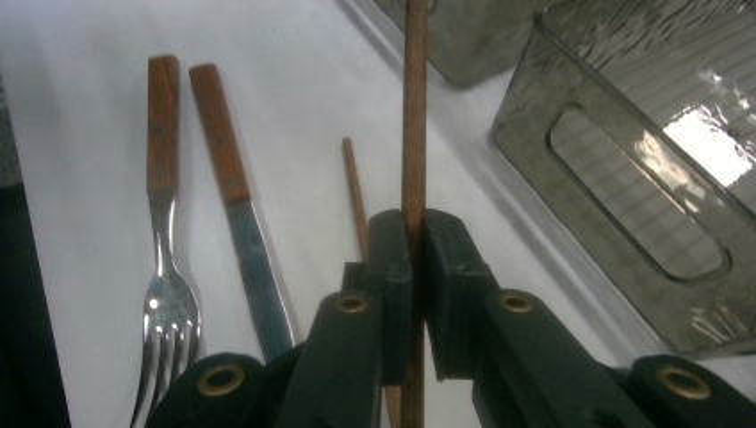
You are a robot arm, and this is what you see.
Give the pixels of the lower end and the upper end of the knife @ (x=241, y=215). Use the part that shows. (x=279, y=356) and (x=201, y=65)
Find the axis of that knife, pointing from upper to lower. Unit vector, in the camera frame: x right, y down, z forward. [0.36, 0.86, -0.36]
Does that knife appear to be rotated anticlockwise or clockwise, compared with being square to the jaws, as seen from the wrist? Anticlockwise.
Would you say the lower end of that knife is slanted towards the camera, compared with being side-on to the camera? Yes.
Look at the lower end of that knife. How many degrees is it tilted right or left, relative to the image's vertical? Right by 15°.
